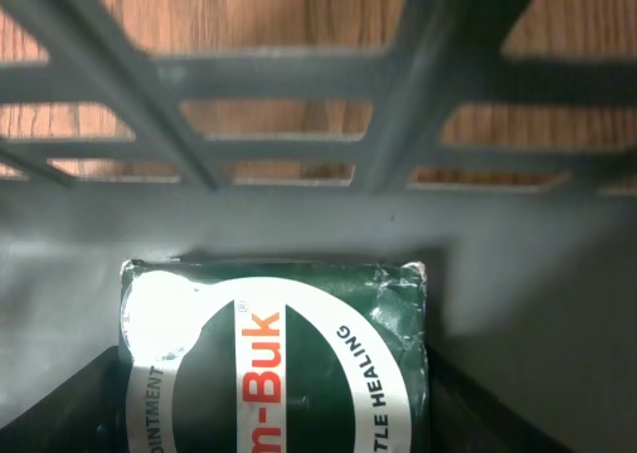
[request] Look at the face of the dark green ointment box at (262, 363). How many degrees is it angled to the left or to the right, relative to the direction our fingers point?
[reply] 9° left
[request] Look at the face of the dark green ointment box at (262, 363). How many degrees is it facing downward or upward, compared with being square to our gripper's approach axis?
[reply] 32° up
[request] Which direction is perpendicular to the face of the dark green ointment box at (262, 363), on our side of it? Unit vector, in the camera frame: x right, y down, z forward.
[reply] x=0.02, y=-0.11, z=-0.99
